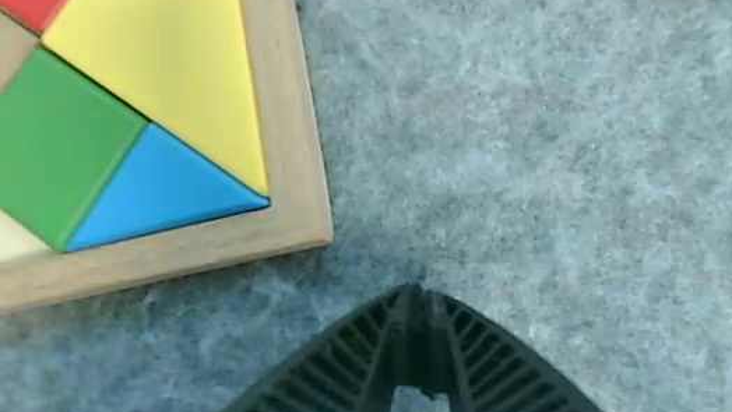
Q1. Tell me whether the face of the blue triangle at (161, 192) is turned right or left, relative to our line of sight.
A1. Left

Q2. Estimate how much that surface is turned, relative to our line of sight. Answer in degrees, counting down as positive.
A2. -7

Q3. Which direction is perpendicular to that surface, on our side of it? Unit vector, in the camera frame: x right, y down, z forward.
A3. (-0.27, -0.08, -0.96)

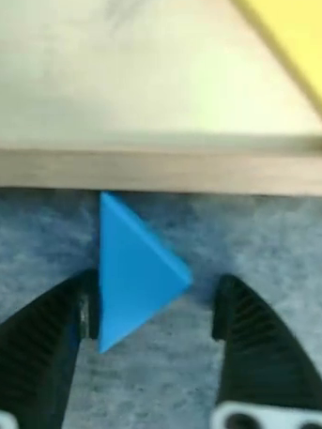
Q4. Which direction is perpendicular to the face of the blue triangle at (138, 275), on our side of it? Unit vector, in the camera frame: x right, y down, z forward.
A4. (0.02, 0.37, -0.93)

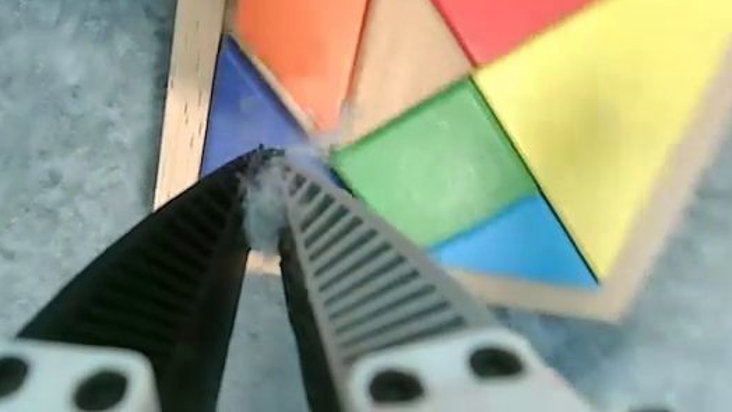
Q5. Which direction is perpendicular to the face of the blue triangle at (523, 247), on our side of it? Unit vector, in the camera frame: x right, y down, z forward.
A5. (0.14, 0.58, -0.80)

